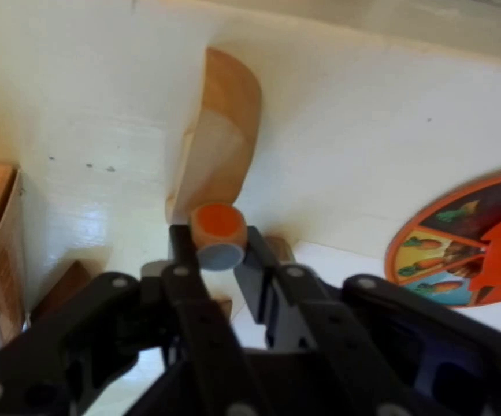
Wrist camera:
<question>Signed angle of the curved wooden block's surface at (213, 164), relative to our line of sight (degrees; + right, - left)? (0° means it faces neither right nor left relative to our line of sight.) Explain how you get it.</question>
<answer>Normal (right, down, forward): (0.14, 0.67, -0.73)
Result: 6</answer>
